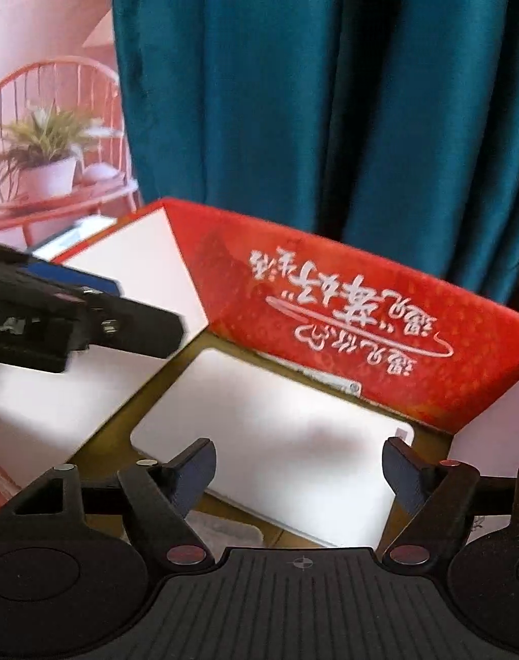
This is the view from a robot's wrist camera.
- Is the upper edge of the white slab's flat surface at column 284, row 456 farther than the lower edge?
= Yes
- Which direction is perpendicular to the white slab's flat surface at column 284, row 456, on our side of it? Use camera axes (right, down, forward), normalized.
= (-0.02, -0.72, -0.70)
